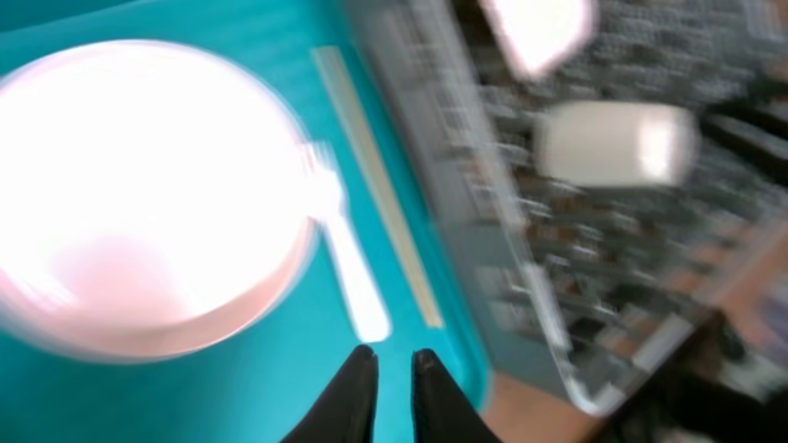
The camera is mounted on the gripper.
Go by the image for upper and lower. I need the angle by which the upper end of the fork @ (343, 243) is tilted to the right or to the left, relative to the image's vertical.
To the left by 18 deg
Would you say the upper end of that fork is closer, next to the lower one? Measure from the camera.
Yes
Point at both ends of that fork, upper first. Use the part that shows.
(311, 144) and (375, 342)
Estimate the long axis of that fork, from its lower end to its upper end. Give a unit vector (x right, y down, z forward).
(-0.28, -0.95, -0.15)
